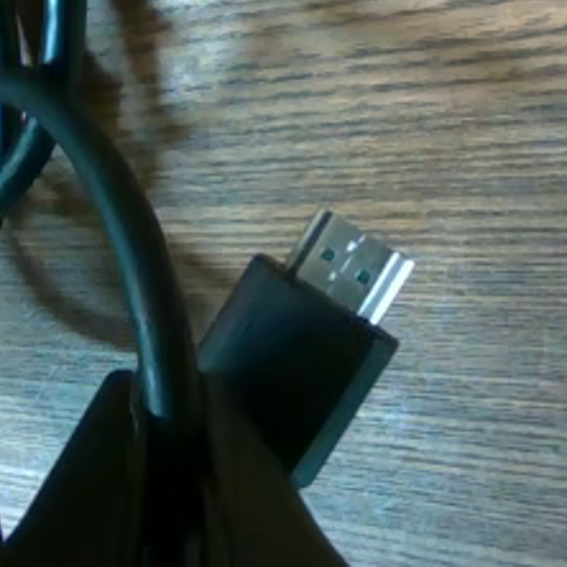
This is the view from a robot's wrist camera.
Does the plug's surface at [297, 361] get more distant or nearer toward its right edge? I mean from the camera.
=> nearer
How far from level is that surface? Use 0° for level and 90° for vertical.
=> 27°
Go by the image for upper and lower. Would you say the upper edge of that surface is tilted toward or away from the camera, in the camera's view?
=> toward
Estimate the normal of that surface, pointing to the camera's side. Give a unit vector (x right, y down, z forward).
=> (-0.15, 0.08, -0.99)
